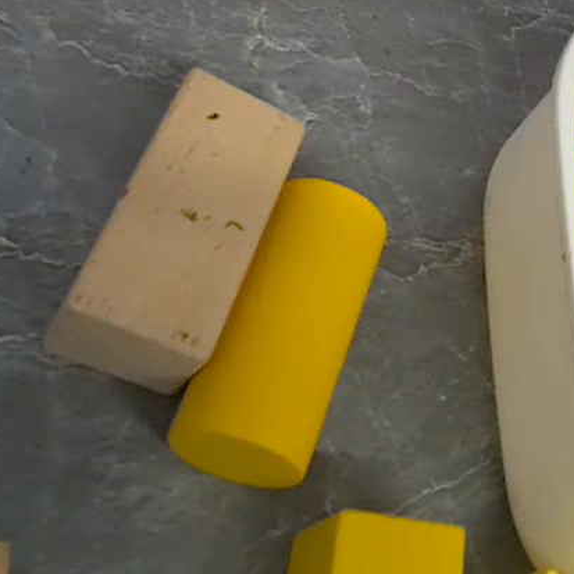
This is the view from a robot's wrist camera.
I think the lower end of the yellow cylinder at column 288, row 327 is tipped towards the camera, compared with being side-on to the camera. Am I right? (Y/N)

Y

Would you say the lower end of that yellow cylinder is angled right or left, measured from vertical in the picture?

Left

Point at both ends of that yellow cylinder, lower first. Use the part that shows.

column 228, row 479 and column 343, row 187

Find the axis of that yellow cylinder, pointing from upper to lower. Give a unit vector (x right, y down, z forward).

x=-0.34, y=0.85, z=-0.40

